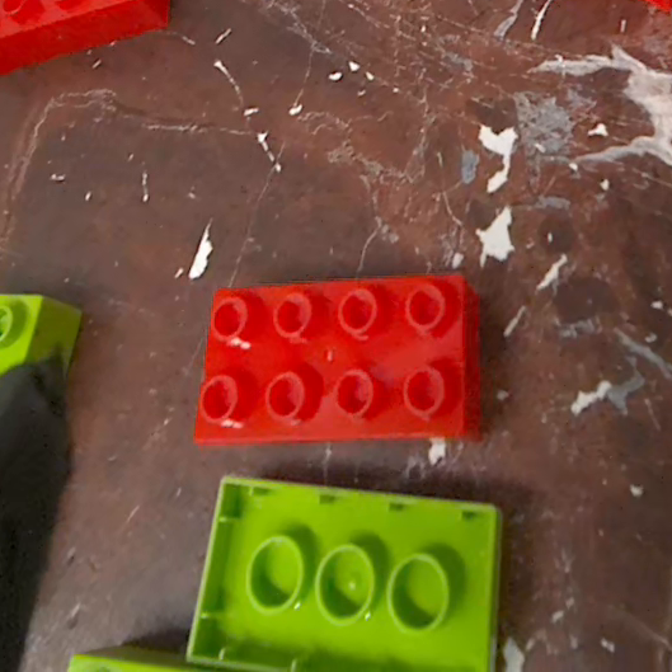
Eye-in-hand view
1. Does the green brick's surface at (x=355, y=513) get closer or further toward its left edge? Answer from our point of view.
further
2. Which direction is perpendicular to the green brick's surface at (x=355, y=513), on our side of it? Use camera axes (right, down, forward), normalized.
[-0.36, -0.16, -0.92]
